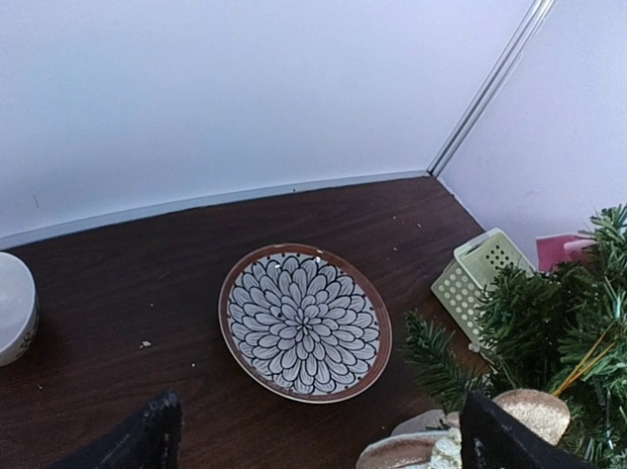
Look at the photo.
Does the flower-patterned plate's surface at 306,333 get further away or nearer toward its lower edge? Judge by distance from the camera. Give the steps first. Normal (right, down, forward): [0.34, -0.66, -0.67]
Result: Nearer
